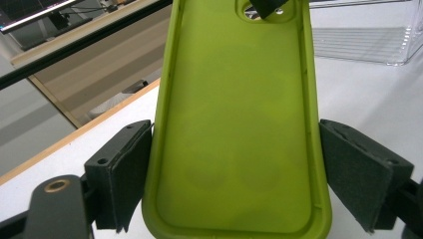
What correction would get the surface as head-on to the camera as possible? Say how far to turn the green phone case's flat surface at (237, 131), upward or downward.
Turn it 13 deg downward.
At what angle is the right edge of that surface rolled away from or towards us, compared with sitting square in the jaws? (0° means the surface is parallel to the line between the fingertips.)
3 deg towards us.
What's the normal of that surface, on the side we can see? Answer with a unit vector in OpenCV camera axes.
x=-0.05, y=-0.28, z=-0.96
